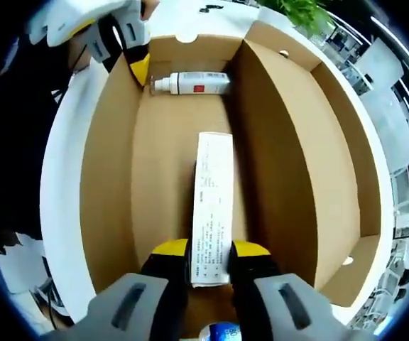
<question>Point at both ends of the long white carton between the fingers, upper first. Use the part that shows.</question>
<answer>x=217, y=132 and x=206, y=288</answer>
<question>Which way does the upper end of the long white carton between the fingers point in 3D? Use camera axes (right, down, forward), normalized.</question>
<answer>x=0.08, y=-0.95, z=0.32</answer>
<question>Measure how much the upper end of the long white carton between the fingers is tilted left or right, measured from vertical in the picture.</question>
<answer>right by 4°</answer>
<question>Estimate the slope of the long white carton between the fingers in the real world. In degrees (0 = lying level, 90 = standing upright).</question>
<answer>1°</answer>
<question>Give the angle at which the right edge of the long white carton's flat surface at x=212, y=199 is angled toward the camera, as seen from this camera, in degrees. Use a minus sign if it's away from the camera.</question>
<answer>-8</answer>
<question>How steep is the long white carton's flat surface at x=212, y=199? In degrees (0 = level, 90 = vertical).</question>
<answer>1°</answer>
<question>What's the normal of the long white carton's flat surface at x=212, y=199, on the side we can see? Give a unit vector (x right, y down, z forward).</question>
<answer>x=0.09, y=-0.30, z=-0.95</answer>
